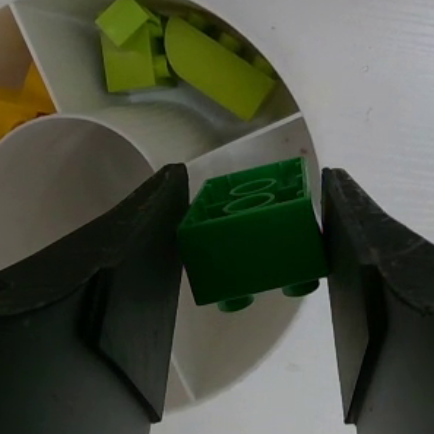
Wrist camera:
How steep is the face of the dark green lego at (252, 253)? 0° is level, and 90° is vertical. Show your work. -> Normal (right, down, forward): [-0.14, 0.26, -0.96]
Up: [-0.19, 0.23, -0.96]
Result: 3 degrees
